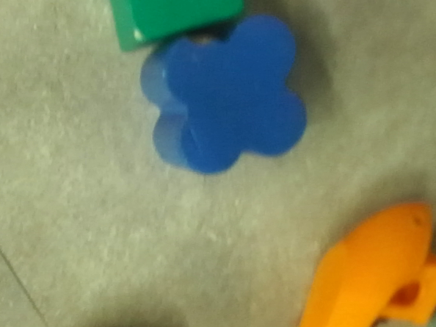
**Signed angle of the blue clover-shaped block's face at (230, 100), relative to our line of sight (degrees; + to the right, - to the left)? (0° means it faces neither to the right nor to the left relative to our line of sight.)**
17

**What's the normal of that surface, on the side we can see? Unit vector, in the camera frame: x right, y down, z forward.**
[0.28, 0.02, -0.96]

